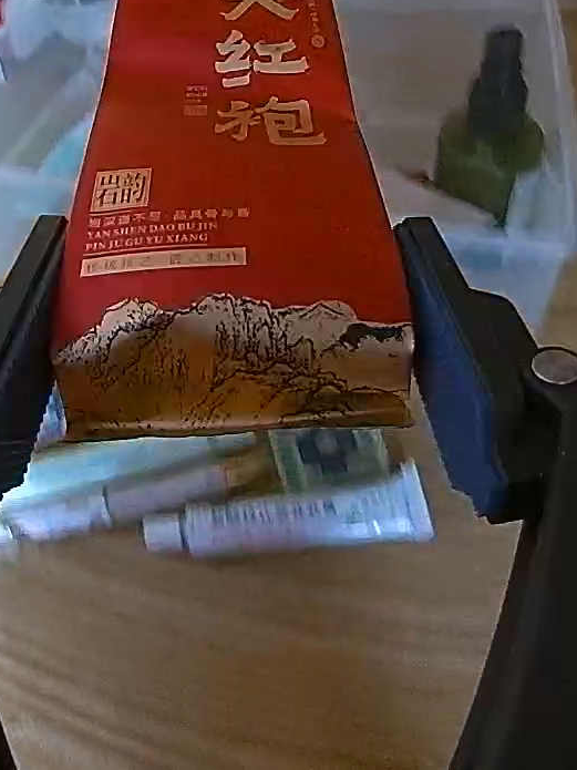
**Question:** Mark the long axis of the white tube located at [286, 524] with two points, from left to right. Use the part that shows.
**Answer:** [143, 532] and [429, 503]

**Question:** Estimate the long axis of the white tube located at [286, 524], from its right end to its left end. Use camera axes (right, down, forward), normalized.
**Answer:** x=-0.99, y=0.11, z=-0.01

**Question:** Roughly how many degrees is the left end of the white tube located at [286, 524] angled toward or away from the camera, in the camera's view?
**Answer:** 1° away.

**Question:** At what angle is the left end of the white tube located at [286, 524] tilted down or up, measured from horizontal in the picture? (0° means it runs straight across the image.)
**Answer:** 6° down.

